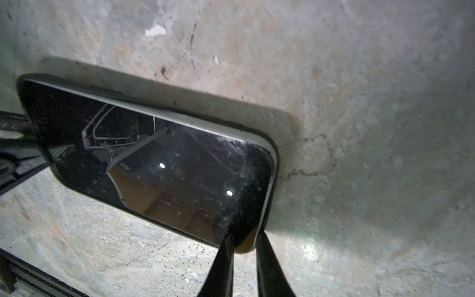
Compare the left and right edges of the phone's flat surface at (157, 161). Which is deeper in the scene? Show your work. Normal (right, down, forward): (-0.27, 0.40, -0.88)
Result: left
